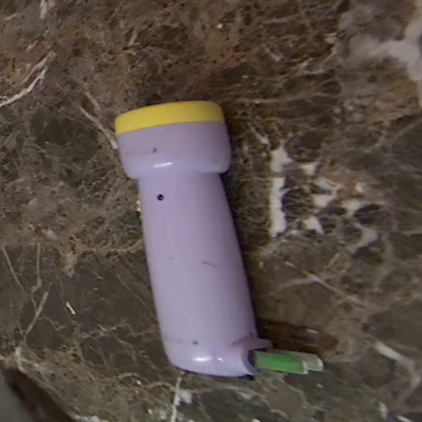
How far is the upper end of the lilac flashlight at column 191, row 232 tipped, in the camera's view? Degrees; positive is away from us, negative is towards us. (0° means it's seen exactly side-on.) -2
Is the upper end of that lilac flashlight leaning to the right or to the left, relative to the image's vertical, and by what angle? 9 degrees left
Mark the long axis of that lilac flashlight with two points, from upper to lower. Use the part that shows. column 170, row 103 and column 215, row 375
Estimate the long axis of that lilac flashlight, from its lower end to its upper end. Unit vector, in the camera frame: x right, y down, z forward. x=-0.09, y=-1.00, z=-0.01
